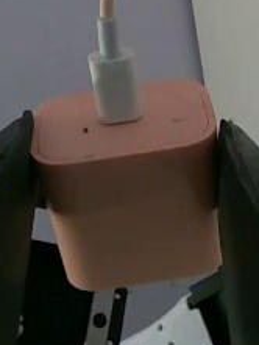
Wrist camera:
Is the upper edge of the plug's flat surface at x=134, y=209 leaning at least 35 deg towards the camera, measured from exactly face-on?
Yes

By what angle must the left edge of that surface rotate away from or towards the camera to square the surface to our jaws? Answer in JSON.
{"turn": "away", "degrees": 5}

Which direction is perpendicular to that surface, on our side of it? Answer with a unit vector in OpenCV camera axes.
x=0.05, y=0.65, z=-0.76

